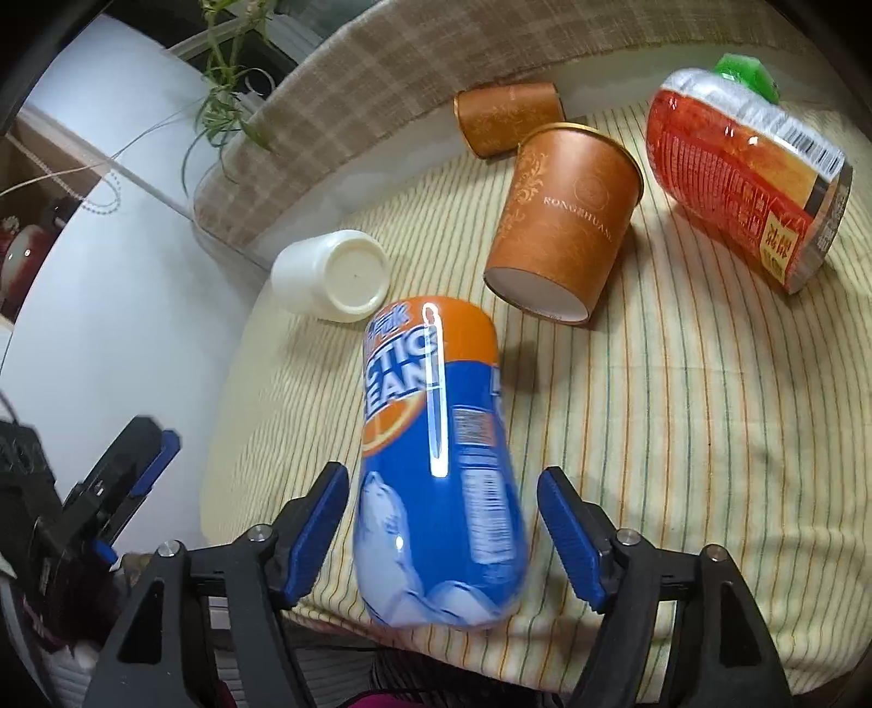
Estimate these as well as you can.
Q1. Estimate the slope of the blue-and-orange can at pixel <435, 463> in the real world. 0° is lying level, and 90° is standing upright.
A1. 0°

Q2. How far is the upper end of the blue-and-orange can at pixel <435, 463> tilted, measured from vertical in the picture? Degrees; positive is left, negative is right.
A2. 2

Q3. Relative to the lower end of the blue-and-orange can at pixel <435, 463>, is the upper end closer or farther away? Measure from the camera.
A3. Farther away

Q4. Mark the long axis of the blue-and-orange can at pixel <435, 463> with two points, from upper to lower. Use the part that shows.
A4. <429, 296> and <442, 627>

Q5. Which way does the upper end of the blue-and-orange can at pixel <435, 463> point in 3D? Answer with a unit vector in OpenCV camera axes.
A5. (-0.03, -0.83, 0.55)

